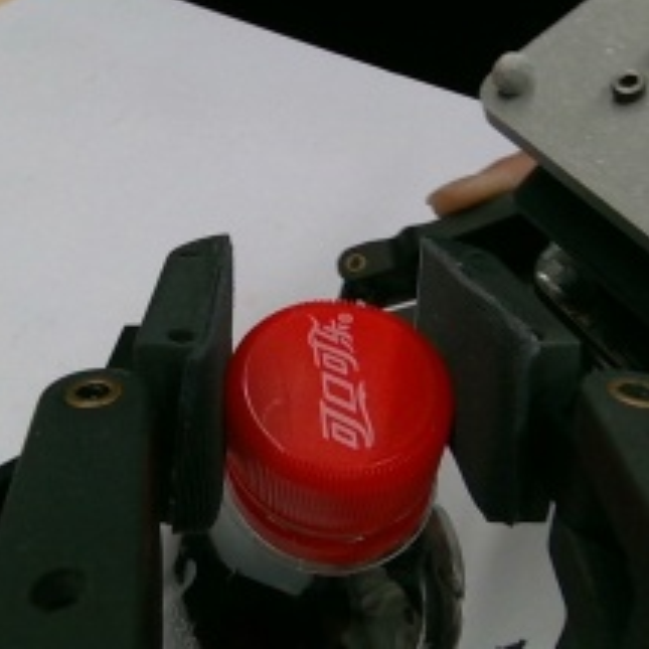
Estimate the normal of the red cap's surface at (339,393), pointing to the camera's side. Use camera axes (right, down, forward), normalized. (0.10, -0.65, -0.75)
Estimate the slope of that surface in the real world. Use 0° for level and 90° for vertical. 6 degrees.
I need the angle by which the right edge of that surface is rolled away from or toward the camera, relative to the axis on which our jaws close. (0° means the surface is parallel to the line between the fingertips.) 3 degrees away.
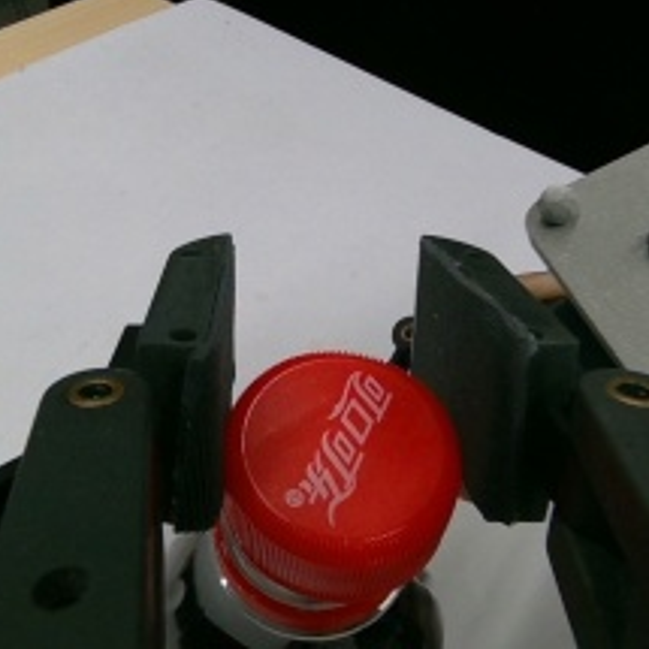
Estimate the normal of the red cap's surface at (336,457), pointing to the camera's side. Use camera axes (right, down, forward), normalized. (0.09, -0.57, -0.82)
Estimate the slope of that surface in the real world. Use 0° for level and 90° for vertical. 5 degrees.
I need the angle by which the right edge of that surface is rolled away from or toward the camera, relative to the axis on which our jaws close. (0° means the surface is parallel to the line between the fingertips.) 2 degrees away.
